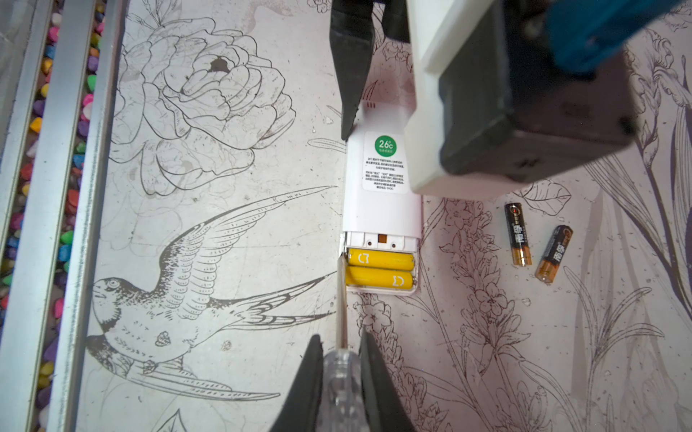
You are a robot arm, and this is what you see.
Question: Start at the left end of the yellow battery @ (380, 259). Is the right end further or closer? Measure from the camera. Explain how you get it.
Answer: Ends: right (414, 262); left (347, 256)
Axis, left to right (right, down, forward): [0.99, 0.09, 0.07]
Result: Further

